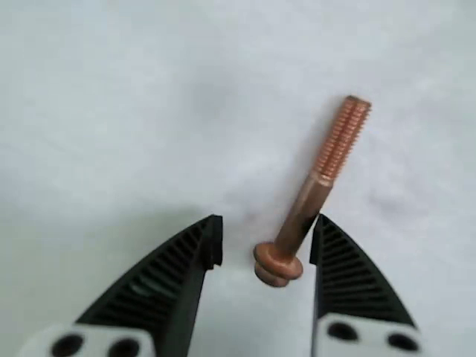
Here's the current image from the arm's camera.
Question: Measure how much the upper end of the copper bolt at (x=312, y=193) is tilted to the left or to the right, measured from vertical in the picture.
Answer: 27° to the right.

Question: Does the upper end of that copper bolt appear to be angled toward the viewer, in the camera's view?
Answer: Yes.

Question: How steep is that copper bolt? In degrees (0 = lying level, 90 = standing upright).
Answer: 0°.

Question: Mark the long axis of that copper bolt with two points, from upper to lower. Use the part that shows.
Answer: (x=360, y=98) and (x=266, y=284)

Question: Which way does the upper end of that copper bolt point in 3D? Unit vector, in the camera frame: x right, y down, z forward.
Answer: (0.33, -0.85, -0.42)

